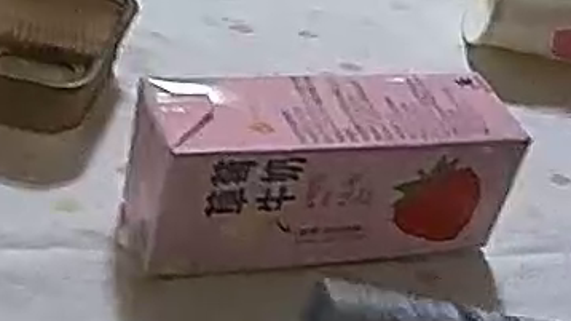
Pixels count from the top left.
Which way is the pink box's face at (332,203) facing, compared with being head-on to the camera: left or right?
right
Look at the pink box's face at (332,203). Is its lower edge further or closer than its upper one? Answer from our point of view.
further
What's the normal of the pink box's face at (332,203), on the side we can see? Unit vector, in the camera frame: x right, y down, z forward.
x=0.30, y=0.61, z=-0.73
